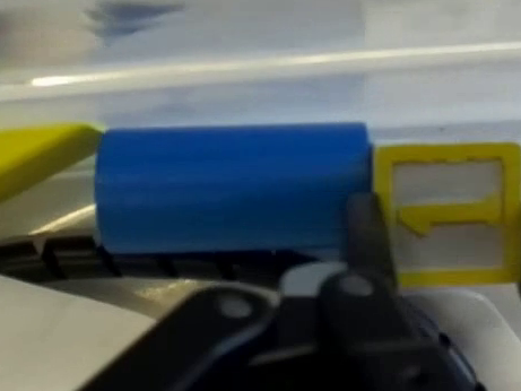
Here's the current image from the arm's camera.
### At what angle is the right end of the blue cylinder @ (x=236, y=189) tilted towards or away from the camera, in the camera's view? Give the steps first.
Ends: right (x=373, y=185); left (x=95, y=194)
Axis, left to right (right, down, forward): [1.00, -0.03, -0.09]
Result: 7° towards.

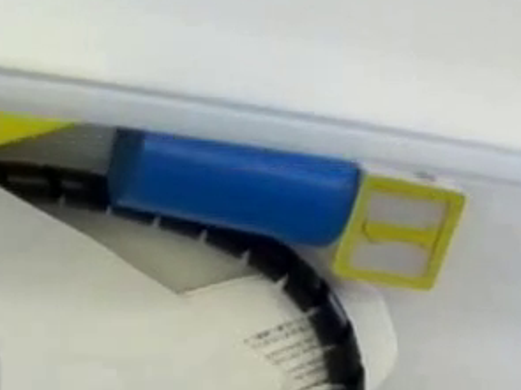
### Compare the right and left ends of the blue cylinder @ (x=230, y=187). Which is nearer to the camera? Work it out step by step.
Ends: right (x=353, y=211); left (x=110, y=162)
Axis, left to right (right, down, forward): [0.92, 0.19, 0.34]
Result: Left.

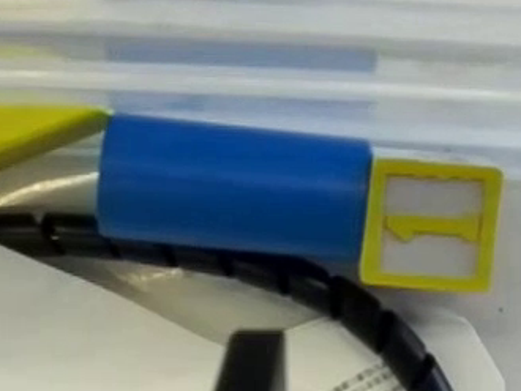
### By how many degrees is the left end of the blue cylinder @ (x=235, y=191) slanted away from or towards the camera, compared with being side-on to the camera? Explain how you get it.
Ends: left (x=98, y=177); right (x=367, y=205)
Axis, right to left (right, down, forward): [-0.99, -0.10, 0.07]
Result: 5° away.

